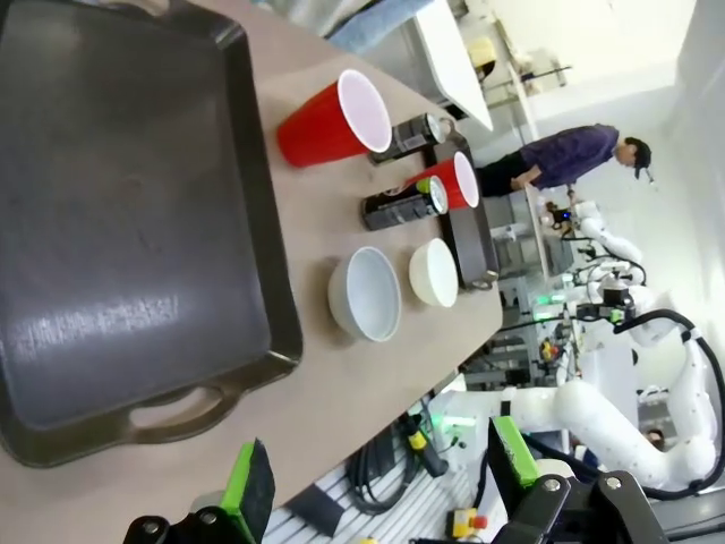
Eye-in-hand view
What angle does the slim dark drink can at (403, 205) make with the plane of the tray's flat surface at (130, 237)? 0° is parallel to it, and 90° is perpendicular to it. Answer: 88°.
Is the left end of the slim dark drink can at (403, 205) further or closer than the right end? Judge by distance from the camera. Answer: Further.
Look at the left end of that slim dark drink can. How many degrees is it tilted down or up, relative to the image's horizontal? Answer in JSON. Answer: {"direction": "down", "degrees": 14}
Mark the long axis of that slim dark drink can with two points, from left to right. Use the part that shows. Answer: (361, 216) and (446, 194)
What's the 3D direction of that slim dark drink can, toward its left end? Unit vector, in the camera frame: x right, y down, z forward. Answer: [-0.83, 0.14, 0.54]
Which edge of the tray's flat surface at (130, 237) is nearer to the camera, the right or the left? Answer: Left.
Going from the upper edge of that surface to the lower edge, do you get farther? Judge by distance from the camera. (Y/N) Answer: N
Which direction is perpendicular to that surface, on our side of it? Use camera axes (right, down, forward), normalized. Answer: [0.83, -0.18, -0.53]
